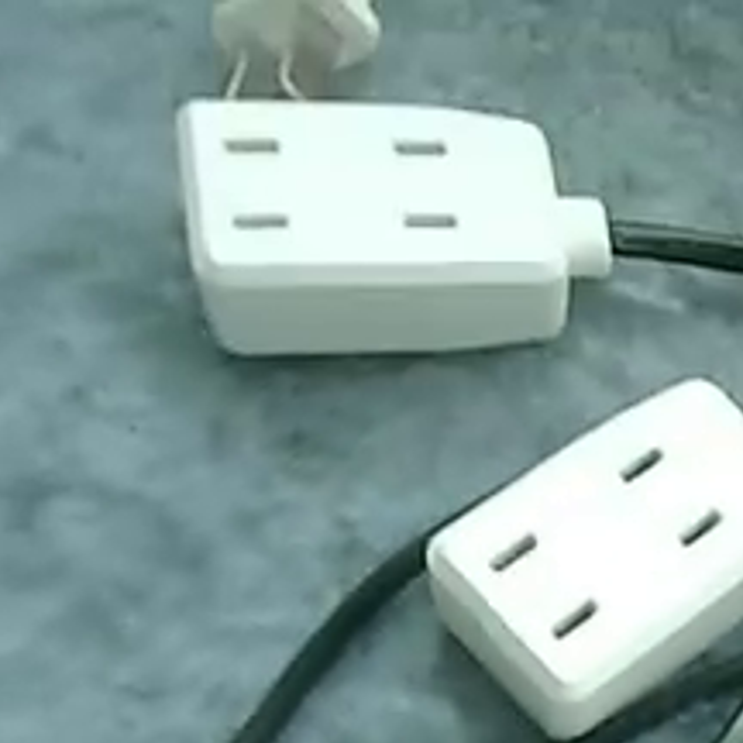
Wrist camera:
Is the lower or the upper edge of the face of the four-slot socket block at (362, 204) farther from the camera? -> Upper.
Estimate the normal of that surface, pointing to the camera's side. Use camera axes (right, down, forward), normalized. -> x=-0.01, y=-0.51, z=-0.86
